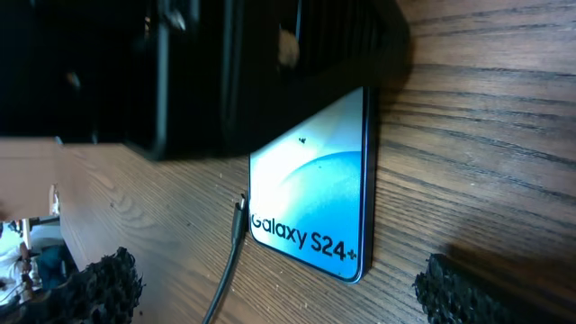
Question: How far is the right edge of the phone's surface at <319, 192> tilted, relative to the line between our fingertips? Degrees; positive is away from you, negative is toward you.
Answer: -43

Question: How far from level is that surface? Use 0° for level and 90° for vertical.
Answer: 1°

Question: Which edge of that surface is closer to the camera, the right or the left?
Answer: the right edge

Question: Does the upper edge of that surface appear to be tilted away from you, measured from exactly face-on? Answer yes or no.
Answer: no

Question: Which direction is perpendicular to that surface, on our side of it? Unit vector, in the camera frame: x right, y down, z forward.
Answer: [-0.68, 0.08, -0.73]

